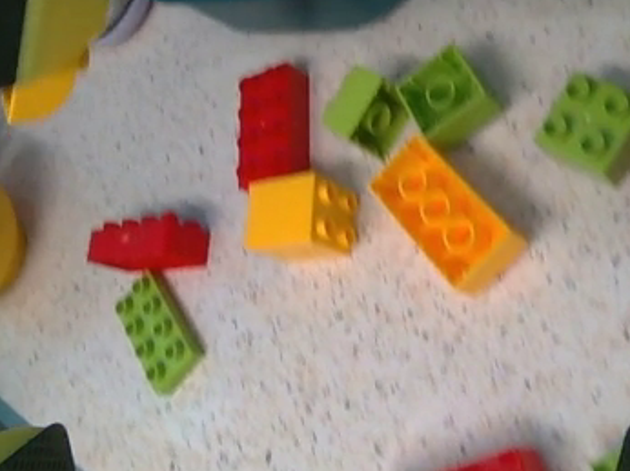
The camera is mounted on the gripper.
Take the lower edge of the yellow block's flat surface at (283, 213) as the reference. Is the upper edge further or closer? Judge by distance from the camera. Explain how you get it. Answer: Normal (right, down, forward): (-0.59, -0.24, -0.77)
Result: Further.
